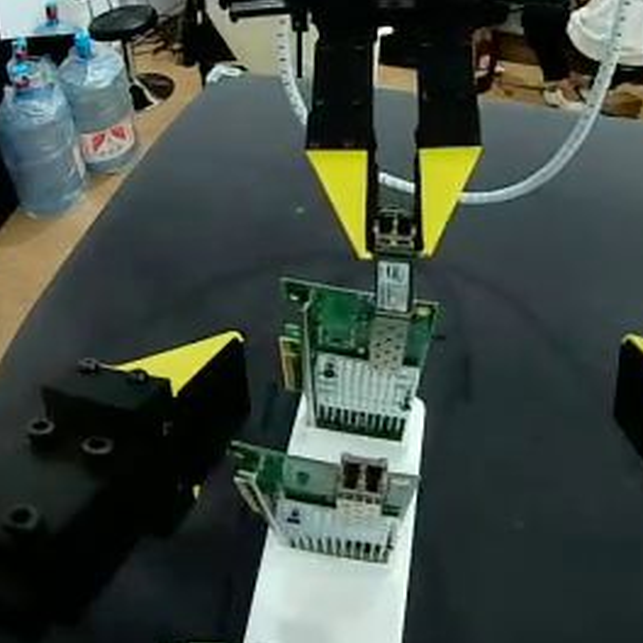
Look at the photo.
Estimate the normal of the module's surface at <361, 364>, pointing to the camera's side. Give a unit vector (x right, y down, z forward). [-0.22, 0.74, -0.64]
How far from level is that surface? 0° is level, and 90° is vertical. 85°
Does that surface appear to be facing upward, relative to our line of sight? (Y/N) N
